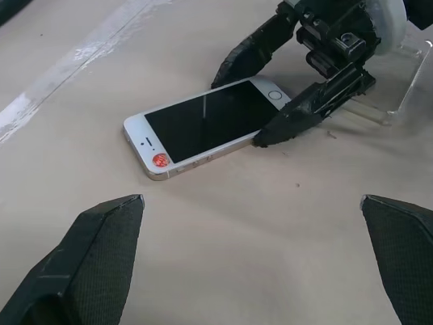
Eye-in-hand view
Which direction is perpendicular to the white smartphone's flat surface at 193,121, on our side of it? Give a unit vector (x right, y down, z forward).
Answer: (0.01, -0.65, -0.76)
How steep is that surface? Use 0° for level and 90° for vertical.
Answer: 1°
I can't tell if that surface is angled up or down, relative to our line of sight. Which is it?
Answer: Up
